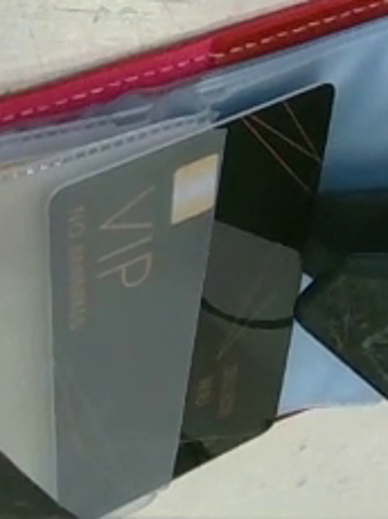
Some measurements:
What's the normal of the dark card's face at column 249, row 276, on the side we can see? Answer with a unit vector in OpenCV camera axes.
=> x=0.60, y=0.50, z=-0.62
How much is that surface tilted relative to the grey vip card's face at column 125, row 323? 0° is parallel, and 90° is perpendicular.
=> 3°
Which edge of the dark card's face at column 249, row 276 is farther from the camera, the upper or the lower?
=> lower
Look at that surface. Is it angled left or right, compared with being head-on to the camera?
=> right
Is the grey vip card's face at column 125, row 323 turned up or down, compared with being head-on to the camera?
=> down
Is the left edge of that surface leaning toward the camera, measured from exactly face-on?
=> yes
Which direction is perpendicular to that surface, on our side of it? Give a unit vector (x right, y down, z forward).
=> x=0.56, y=0.51, z=-0.65
